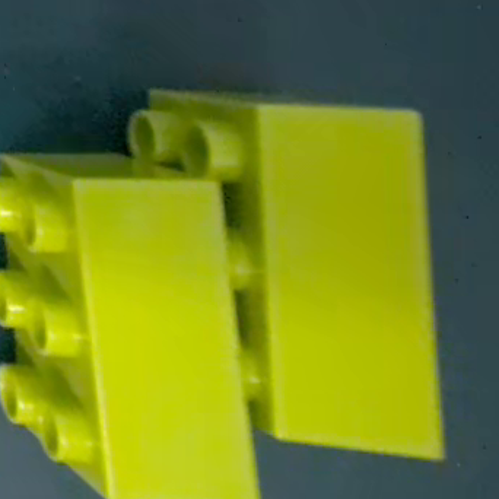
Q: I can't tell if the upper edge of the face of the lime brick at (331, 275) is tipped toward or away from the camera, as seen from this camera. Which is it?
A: Toward
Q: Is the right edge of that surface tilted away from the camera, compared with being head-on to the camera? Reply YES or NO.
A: YES
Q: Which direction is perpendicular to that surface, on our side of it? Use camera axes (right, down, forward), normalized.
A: [0.47, 0.14, -0.87]
